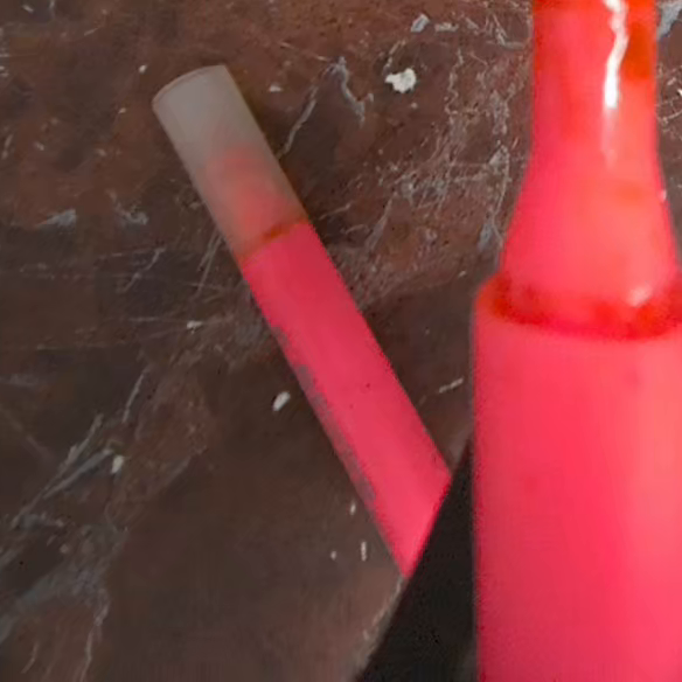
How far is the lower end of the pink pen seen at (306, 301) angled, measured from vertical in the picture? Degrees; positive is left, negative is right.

-29

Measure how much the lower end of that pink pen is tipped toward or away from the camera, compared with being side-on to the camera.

0°

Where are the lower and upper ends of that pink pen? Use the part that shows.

(438, 544) and (183, 75)

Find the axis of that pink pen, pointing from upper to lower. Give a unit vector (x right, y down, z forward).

(0.54, 0.84, 0.06)

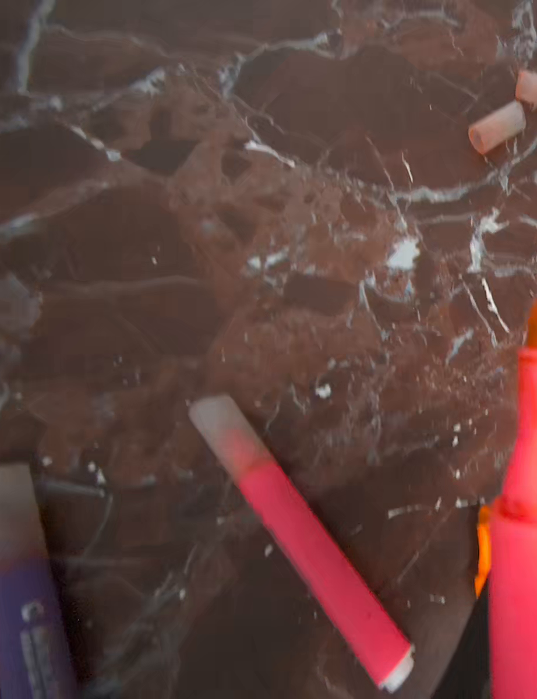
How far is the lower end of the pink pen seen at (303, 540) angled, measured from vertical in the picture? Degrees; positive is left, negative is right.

-36

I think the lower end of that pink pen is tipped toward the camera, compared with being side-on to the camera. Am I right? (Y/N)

Y

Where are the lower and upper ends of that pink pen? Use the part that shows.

(404, 680) and (201, 399)

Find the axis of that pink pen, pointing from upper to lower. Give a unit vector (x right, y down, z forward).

(0.49, 0.74, -0.47)

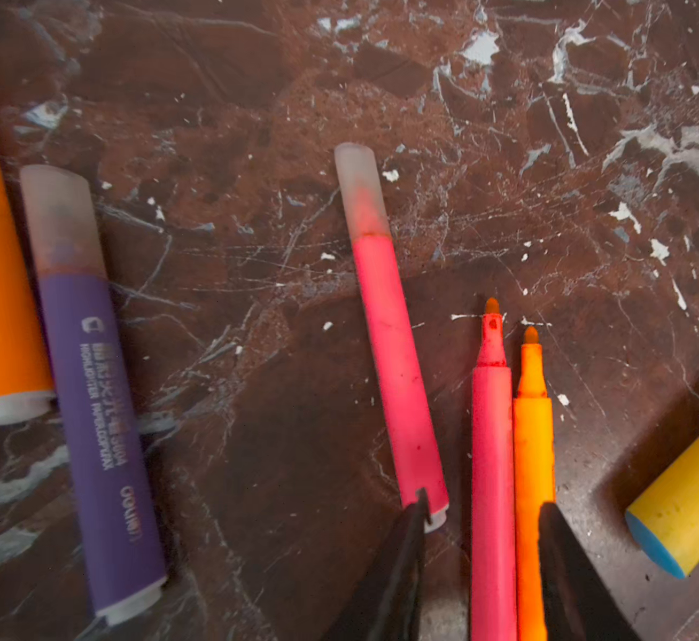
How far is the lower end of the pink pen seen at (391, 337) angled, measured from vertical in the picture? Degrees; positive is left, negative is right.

-12

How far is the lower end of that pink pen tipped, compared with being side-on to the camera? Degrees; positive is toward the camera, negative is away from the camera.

12

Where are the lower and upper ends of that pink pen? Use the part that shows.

(431, 530) and (350, 142)

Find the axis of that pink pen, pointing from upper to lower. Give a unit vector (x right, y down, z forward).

(0.19, 0.95, -0.23)

